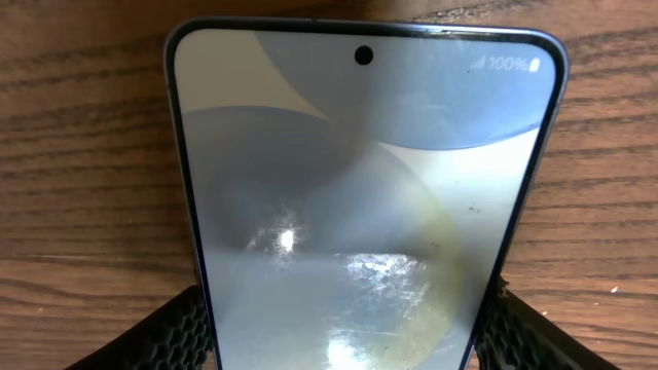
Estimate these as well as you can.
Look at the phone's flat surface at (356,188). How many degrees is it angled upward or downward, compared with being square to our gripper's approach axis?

1° downward

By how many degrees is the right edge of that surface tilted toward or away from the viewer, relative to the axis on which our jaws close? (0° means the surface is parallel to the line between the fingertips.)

2° toward the viewer

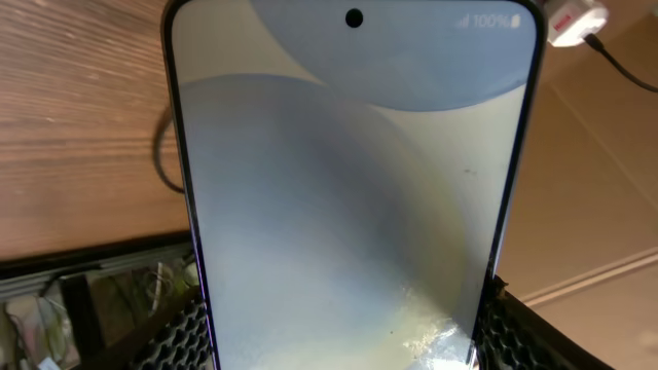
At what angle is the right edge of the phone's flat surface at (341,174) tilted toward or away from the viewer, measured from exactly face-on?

3° away from the viewer

